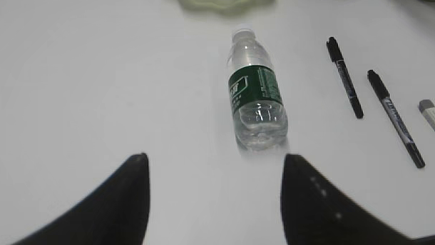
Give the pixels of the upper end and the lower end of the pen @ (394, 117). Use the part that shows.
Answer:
(369, 70) and (422, 167)
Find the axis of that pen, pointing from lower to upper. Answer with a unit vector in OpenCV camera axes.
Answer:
(-0.11, -0.82, 0.57)
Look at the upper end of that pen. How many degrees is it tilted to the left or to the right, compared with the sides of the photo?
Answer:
28 deg to the left
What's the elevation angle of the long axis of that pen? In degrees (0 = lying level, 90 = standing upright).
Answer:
0 deg
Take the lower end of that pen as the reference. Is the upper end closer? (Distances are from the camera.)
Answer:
No
